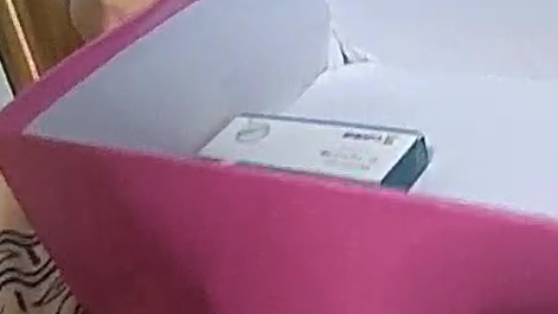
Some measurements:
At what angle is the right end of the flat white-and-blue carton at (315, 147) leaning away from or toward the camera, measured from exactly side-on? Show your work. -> Ends: right (428, 162); left (201, 134)
Axis, left to right (right, down, forward): [0.78, 0.11, -0.62]
Result: 36° toward the camera
